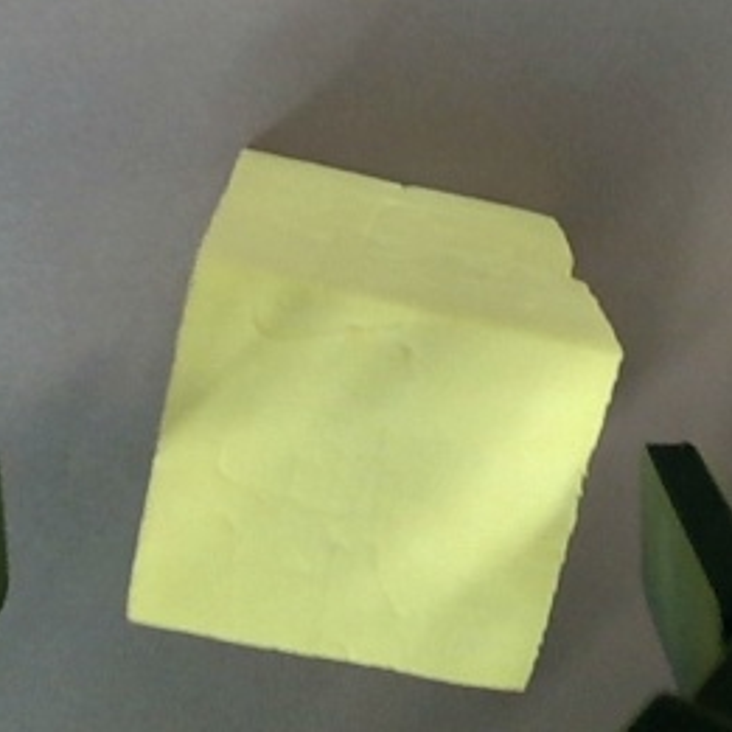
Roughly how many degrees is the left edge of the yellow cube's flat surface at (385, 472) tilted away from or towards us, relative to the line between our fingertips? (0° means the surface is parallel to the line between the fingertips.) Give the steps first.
Normal (right, down, forward): x=-0.01, y=0.39, z=-0.92
Line between the fingertips: x=1.00, y=-0.01, z=-0.02
Result: 0°
